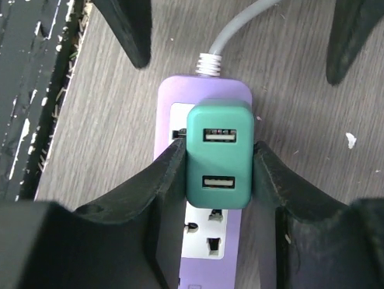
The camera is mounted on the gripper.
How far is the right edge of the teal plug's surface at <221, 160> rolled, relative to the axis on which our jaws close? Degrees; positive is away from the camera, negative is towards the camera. 1
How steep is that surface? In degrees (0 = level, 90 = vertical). 4°
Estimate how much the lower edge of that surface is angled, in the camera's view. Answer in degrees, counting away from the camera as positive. 12
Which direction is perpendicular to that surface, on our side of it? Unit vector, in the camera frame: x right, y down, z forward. (-0.08, 0.16, -0.98)
